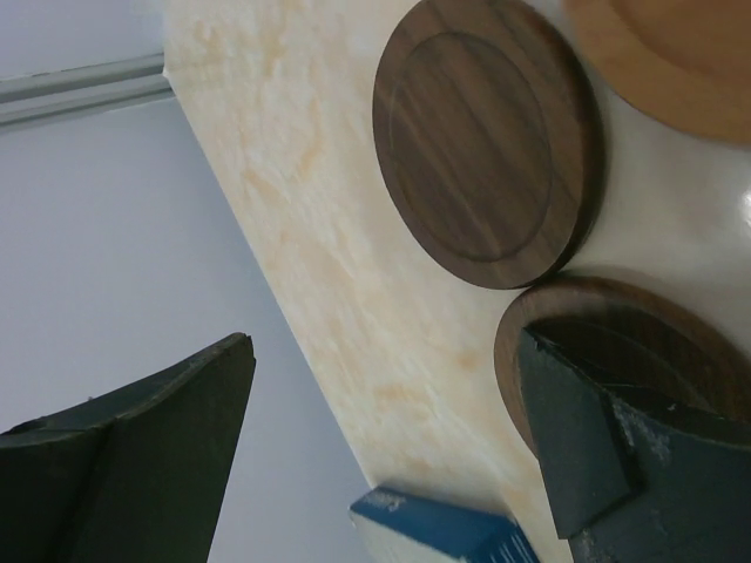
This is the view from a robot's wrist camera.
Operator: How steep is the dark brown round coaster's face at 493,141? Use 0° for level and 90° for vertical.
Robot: 2°
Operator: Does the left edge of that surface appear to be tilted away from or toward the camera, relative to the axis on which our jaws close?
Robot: away
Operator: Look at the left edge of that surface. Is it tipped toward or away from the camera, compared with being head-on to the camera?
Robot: away
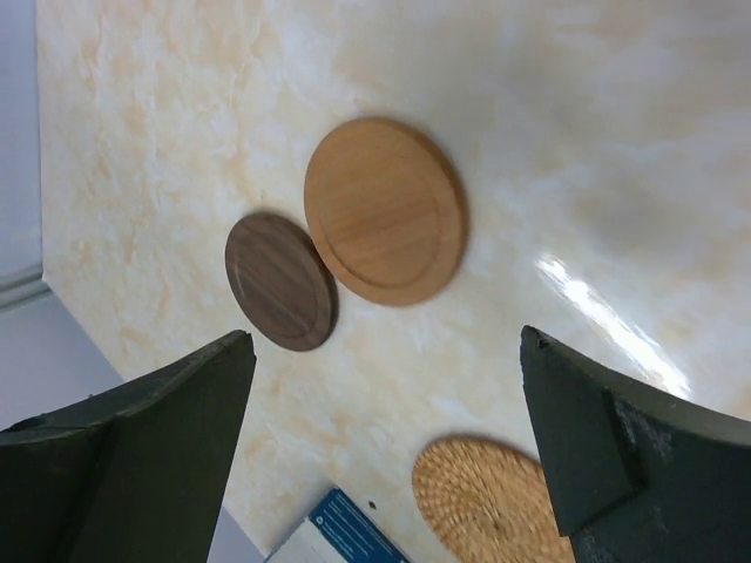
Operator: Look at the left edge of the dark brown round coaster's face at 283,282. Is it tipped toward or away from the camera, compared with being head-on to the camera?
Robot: away
